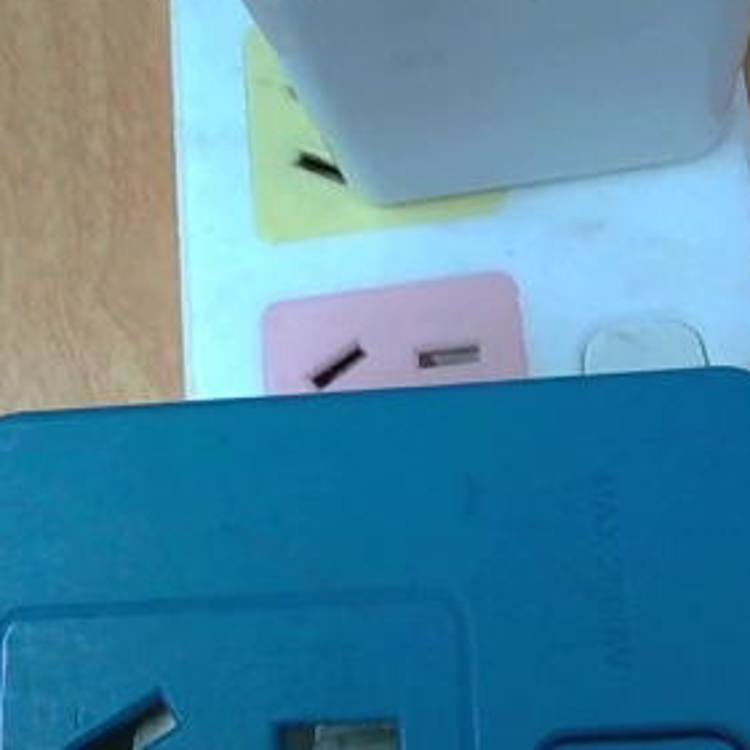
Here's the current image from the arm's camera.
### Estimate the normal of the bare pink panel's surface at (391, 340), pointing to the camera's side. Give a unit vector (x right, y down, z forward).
(-0.19, -0.23, -0.95)

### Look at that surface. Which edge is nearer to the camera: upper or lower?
lower

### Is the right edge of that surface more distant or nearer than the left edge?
nearer

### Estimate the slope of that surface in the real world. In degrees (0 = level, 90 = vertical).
1°

